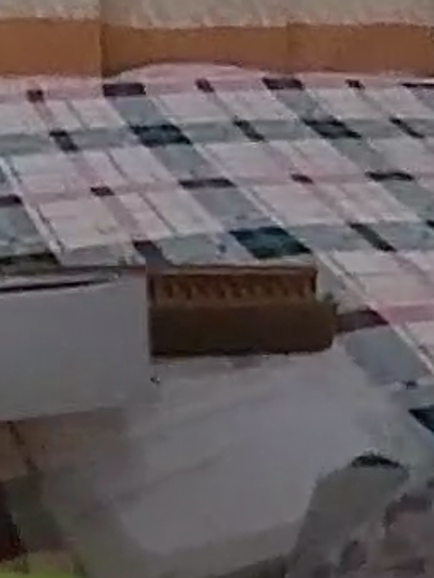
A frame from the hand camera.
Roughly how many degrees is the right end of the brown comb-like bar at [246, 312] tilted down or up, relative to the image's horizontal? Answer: down by 1 degree
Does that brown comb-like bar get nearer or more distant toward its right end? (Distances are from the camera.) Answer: more distant
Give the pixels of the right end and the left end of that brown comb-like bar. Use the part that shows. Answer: [345, 314] and [147, 311]
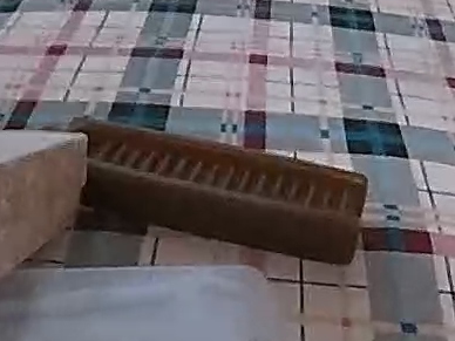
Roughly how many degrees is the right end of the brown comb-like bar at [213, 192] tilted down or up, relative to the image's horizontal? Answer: down by 13 degrees
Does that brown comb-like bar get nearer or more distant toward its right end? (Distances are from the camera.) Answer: nearer
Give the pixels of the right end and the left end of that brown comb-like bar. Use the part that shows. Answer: [362, 228] and [62, 160]
